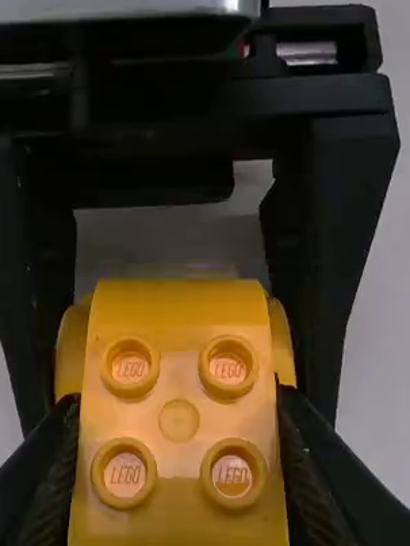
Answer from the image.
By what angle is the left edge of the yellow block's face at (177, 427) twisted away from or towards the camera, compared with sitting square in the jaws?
1 degree towards
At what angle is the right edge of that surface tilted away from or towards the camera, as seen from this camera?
0 degrees
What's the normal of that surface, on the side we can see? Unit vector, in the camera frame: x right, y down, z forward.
[0.05, -0.40, -0.92]
